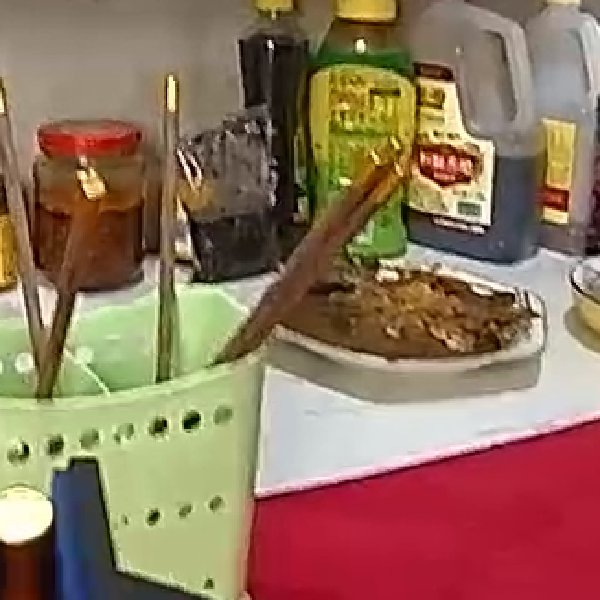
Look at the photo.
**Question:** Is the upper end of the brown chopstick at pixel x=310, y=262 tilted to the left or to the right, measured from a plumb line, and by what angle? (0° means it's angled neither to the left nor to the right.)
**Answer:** right by 32 degrees

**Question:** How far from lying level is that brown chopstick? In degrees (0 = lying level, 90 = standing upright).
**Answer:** 56 degrees

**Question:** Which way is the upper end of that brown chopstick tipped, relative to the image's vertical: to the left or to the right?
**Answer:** right

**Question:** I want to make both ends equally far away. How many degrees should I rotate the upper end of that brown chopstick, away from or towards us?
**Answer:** turn it away from us by 25 degrees

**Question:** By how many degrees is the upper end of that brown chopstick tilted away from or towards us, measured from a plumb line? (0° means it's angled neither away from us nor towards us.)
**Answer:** towards by 12 degrees

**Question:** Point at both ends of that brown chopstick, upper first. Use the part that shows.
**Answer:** x=398, y=152 and x=220, y=371

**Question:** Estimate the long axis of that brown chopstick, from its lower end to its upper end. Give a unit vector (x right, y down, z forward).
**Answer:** [0.57, -0.68, -0.45]

